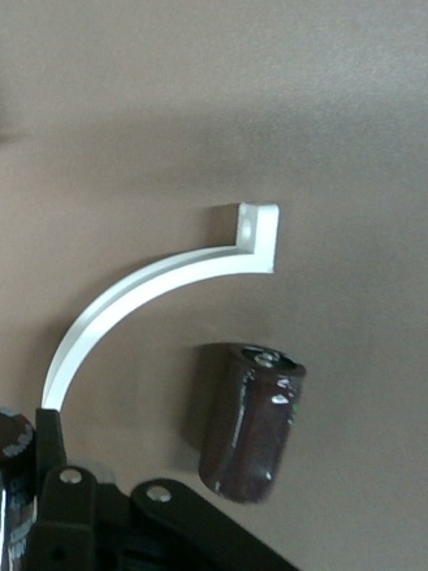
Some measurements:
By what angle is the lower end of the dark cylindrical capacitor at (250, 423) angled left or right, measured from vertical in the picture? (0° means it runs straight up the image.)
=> 15° left
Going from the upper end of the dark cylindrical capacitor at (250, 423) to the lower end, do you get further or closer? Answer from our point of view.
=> further
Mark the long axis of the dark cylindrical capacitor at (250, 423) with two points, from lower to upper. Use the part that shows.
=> (230, 499) and (269, 349)
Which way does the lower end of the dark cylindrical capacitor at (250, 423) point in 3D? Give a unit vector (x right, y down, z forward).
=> (-0.21, 0.96, 0.18)
